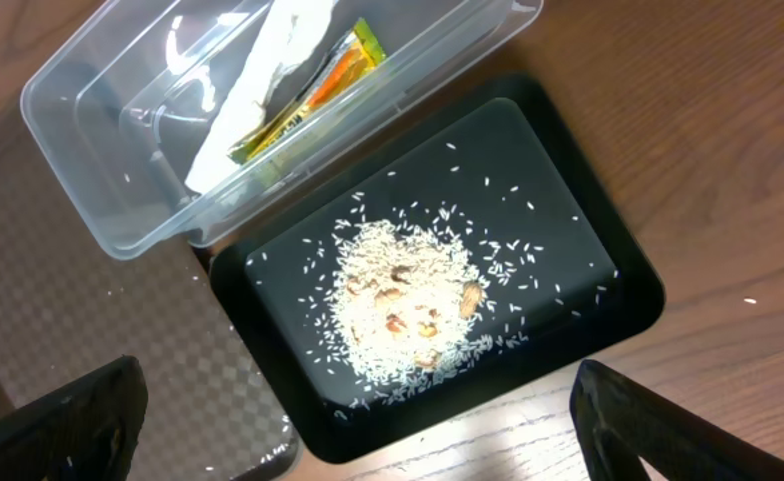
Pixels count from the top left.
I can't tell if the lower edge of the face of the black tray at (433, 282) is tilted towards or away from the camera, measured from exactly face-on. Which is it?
Away from the camera
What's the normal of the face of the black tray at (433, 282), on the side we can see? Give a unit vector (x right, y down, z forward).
x=-0.15, y=0.13, z=-0.98
